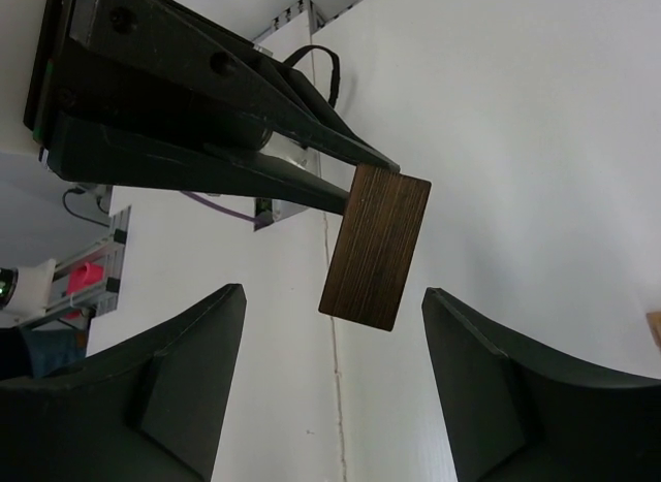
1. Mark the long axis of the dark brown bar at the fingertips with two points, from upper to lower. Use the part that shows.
column 392, row 171 and column 357, row 322
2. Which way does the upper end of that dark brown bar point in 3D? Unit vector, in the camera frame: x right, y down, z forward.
(0.23, -0.97, 0.00)
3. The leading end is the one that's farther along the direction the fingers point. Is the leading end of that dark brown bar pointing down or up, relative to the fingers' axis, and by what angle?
41 degrees up.
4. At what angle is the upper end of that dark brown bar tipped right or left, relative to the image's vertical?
13 degrees right.
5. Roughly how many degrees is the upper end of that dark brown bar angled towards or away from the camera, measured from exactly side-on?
1 degree away.
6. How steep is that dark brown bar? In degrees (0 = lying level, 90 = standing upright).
9 degrees.
